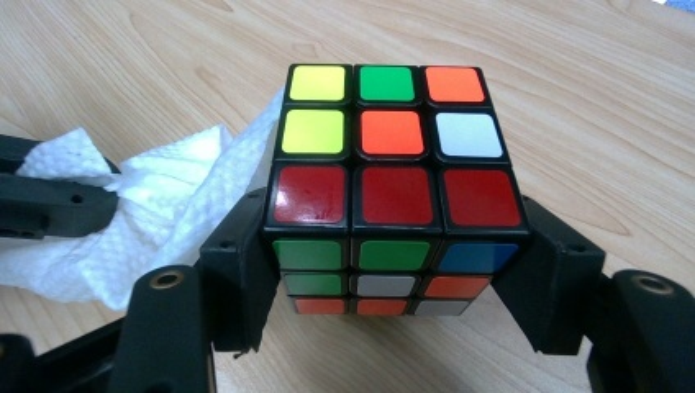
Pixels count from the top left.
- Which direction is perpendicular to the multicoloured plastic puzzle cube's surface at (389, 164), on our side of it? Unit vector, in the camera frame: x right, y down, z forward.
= (0.01, -0.50, -0.86)
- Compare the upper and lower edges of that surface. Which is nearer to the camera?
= Lower.
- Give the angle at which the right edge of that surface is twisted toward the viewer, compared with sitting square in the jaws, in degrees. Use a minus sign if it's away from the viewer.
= 0
